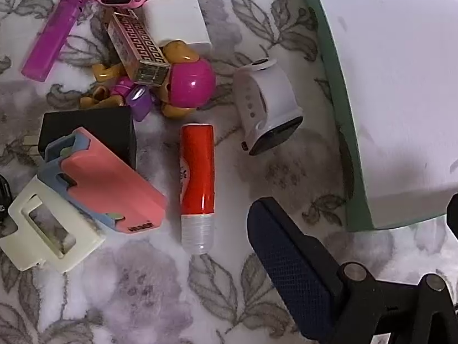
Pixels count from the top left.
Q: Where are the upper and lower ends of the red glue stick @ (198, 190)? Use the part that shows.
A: (198, 123) and (194, 256)
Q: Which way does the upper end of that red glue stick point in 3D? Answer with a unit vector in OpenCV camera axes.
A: [0.00, -1.00, -0.01]
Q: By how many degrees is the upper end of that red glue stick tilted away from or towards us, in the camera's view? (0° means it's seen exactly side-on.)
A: 4 deg towards.
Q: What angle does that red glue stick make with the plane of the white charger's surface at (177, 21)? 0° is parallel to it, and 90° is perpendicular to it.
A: 14 deg.
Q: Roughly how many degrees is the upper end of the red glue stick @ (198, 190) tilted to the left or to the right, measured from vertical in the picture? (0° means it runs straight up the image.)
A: 2 deg right.
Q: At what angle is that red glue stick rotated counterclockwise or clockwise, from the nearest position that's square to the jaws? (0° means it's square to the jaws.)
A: 2 deg CW.
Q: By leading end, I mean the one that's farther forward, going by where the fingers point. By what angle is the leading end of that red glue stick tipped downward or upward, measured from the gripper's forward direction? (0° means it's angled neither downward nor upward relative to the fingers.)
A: 64 deg up.
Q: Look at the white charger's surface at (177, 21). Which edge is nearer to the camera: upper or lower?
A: Lower.
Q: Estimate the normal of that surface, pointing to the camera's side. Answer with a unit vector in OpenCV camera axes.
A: [0.25, -0.23, -0.94]
